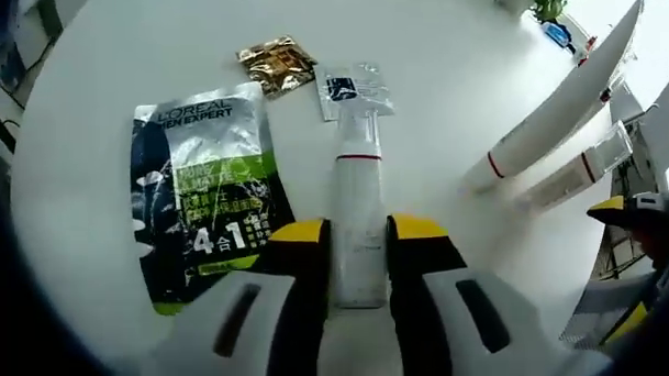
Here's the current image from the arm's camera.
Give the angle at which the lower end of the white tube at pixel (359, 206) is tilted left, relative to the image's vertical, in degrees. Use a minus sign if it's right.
0

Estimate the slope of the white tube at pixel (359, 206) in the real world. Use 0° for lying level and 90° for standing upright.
3°

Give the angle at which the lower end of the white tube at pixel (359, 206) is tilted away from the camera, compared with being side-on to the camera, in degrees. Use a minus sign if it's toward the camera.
-23

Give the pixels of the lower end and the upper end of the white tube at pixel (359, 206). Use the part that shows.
(360, 307) and (359, 103)

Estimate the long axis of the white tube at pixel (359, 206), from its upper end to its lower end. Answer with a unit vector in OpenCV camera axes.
(-0.05, 0.92, -0.40)

